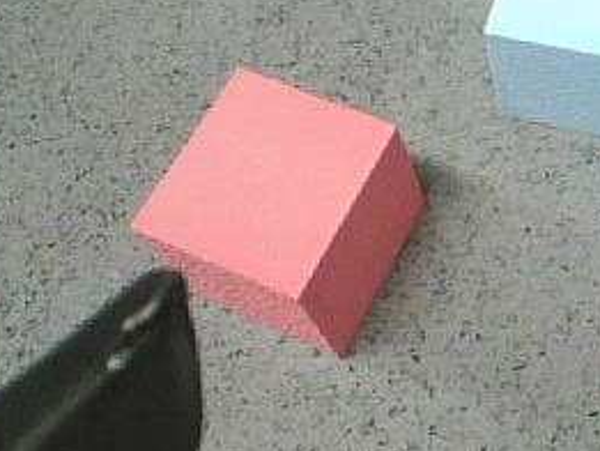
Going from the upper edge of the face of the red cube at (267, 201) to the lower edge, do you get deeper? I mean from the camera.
No
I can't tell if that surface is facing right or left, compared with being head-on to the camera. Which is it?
Left
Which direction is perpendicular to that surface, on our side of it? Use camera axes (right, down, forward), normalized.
x=-0.25, y=-0.39, z=-0.89
